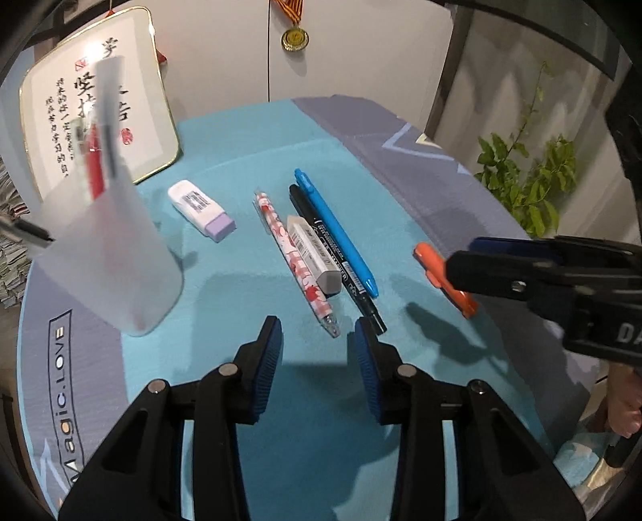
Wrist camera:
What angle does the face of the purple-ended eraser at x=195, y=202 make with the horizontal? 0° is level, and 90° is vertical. 6°.
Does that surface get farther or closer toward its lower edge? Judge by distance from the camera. Closer.
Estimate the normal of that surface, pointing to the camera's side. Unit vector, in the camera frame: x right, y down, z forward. [0.13, -0.51, -0.85]
